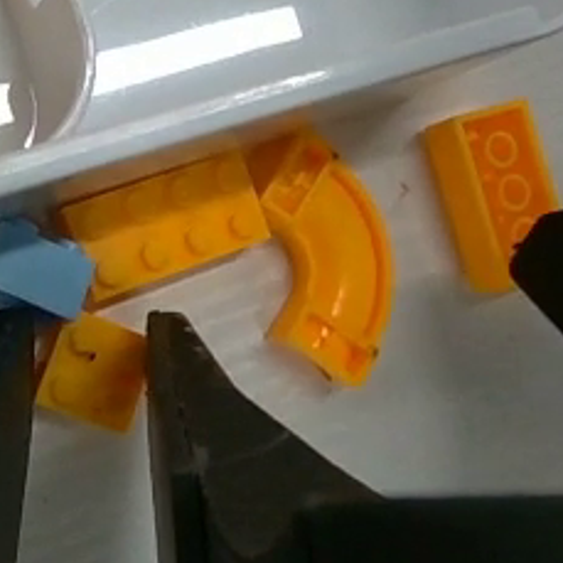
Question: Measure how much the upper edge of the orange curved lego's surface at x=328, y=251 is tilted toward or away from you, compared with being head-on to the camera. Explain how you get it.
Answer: Normal (right, down, forward): (0.45, -0.05, -0.89)
Result: 5° away from me.

